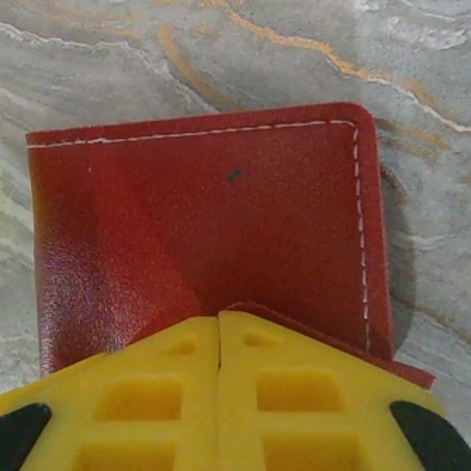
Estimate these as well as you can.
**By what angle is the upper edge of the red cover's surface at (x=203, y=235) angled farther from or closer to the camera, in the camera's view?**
closer by 10 degrees

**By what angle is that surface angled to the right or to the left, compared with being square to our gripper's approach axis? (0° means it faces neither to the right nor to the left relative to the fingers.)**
left by 33 degrees

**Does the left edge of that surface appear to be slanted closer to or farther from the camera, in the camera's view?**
farther

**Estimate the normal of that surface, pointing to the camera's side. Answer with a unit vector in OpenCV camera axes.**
x=-0.48, y=0.14, z=-0.87

